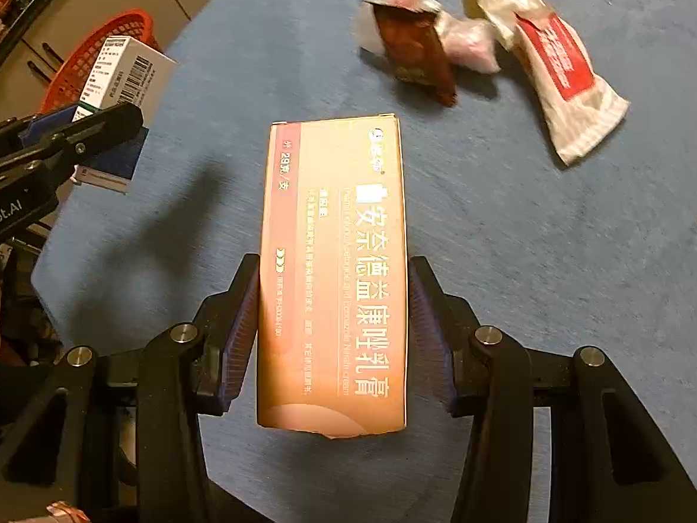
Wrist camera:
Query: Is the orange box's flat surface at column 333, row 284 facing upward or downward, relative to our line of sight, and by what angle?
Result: Up by 4 degrees
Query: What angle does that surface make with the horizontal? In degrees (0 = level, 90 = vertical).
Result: 7 degrees
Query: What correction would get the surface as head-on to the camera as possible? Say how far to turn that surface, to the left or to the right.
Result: Turn it right by 9 degrees
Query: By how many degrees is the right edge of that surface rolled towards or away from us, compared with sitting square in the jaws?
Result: Towards by 9 degrees
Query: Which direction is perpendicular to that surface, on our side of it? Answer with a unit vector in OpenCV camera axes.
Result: (-0.11, -0.12, -0.99)
